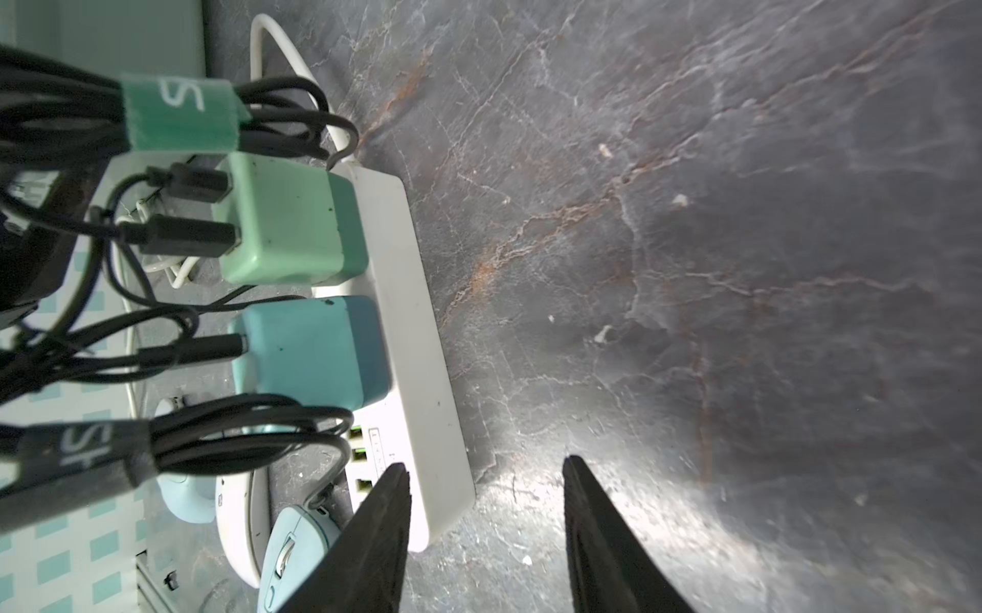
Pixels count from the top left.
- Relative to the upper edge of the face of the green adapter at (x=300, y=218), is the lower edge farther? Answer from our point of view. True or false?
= false
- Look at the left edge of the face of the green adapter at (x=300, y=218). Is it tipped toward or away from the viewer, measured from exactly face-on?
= toward
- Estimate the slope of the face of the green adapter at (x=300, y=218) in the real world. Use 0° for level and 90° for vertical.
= 87°
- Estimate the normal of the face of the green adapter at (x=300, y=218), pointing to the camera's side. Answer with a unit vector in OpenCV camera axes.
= x=0.82, y=-0.27, z=-0.50
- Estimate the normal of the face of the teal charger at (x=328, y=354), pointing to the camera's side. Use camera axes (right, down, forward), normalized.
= x=0.78, y=-0.25, z=-0.57
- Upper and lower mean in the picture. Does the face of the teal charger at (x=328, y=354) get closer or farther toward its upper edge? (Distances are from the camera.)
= farther
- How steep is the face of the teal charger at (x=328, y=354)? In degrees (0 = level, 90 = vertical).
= 88°
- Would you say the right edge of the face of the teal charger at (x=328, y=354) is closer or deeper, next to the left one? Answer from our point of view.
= deeper
